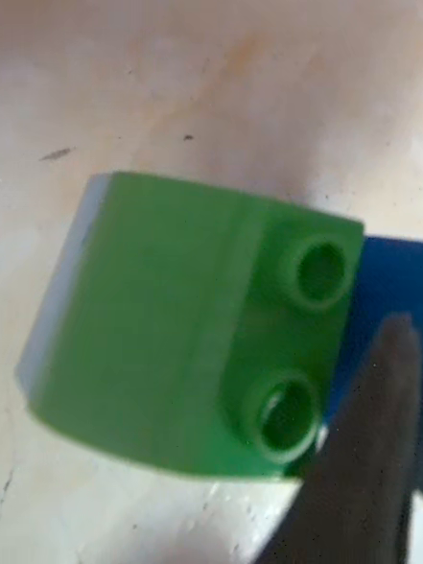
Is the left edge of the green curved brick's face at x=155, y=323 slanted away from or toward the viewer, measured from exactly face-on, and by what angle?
43° away
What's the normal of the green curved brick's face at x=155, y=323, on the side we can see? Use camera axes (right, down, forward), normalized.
[-0.63, -0.07, -0.77]
